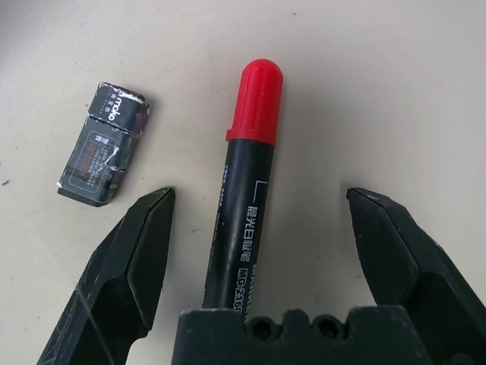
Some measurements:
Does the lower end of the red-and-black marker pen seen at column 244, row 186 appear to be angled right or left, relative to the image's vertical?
Left
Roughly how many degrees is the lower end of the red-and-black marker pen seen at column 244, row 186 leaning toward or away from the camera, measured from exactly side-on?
Toward the camera by 5 degrees
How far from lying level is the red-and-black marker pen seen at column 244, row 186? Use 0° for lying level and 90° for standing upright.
4 degrees
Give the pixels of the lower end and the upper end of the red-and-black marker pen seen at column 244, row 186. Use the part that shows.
column 225, row 313 and column 263, row 59
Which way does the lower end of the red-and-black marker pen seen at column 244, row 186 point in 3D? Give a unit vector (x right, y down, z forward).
x=-0.15, y=0.99, z=-0.08
